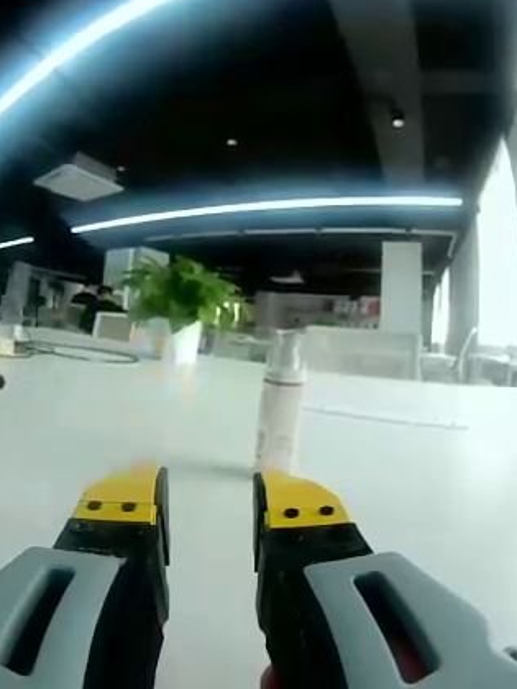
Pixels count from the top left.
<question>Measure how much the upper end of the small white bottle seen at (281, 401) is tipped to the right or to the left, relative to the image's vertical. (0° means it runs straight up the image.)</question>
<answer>7 degrees to the right</answer>
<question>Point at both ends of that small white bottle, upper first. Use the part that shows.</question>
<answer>(289, 329) and (271, 471)</answer>
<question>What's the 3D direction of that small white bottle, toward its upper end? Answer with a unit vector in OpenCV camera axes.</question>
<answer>(0.10, -0.99, 0.02)</answer>
